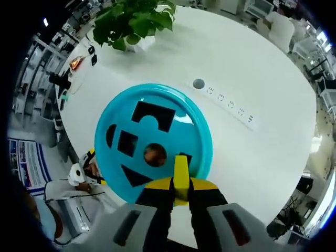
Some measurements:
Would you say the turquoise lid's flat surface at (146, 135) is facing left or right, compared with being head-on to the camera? left
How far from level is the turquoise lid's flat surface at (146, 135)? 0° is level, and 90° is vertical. 1 degree
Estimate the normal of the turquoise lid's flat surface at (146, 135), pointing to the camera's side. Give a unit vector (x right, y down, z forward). [-0.22, -0.10, -0.97]
